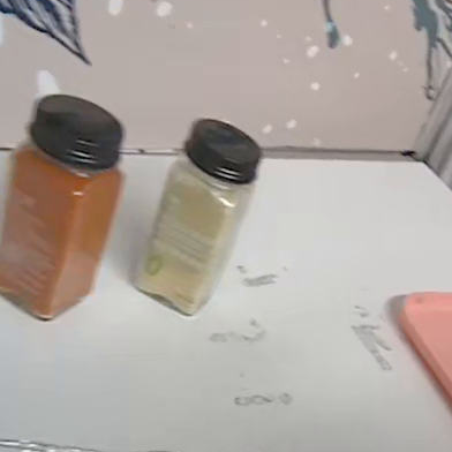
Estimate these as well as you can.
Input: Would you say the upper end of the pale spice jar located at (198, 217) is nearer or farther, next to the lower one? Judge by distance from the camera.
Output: Nearer.
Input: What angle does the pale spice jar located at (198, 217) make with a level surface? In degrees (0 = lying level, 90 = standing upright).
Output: 86 degrees.
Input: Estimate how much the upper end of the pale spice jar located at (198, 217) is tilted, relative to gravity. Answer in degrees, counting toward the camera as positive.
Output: -4
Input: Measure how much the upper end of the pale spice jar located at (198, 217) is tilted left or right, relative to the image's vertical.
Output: 18 degrees right.
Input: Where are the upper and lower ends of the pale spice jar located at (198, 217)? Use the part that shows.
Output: (228, 125) and (169, 308)
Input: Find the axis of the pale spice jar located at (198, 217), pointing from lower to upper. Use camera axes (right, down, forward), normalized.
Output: (0.32, -0.84, -0.45)
